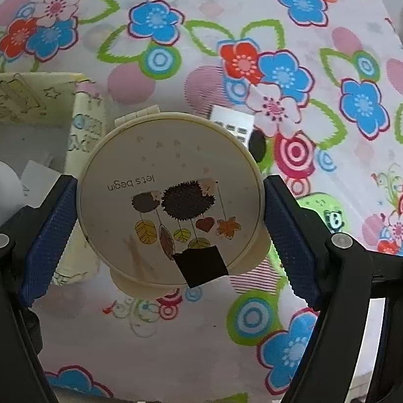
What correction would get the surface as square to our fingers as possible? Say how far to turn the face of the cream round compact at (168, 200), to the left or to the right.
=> Turn it 2 deg right
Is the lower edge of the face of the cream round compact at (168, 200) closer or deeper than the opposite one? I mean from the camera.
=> Deeper
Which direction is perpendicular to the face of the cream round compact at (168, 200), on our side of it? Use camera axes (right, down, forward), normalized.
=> [0.06, 0.30, -0.95]
